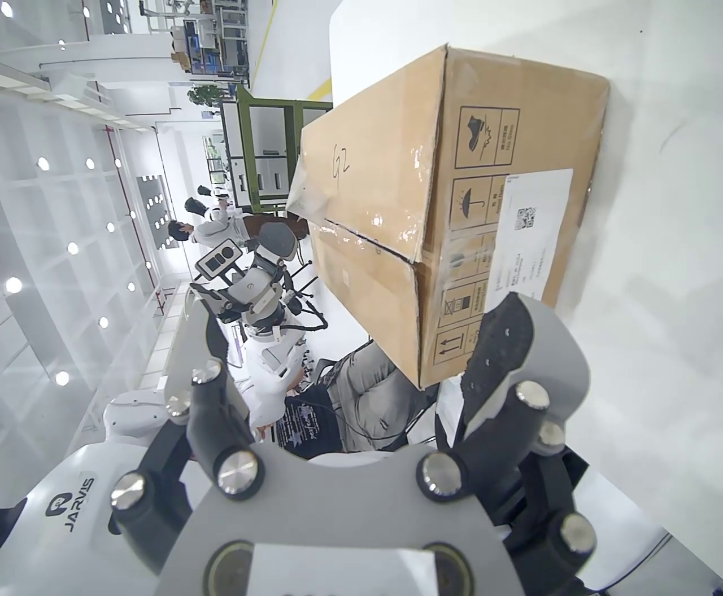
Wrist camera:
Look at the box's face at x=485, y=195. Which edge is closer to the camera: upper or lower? the upper edge
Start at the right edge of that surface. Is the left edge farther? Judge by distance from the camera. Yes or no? no
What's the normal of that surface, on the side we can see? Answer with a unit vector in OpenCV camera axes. (0.39, 0.43, -0.82)
